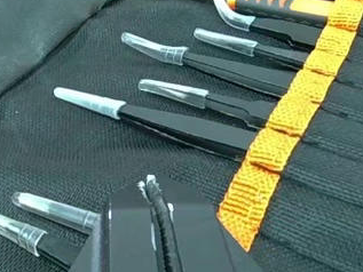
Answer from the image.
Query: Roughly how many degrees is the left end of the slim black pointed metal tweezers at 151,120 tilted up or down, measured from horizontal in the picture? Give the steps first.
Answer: Ends: left 54,91; right 250,149
Result: Up by 16°
